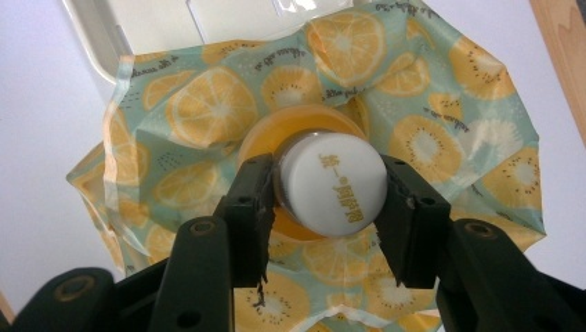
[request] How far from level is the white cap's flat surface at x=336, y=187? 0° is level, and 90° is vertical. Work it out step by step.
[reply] Normal (right, down, forward): x=0.13, y=0.00, z=-0.99
Up: x=0.14, y=0.06, z=-0.99
Result: 4 deg
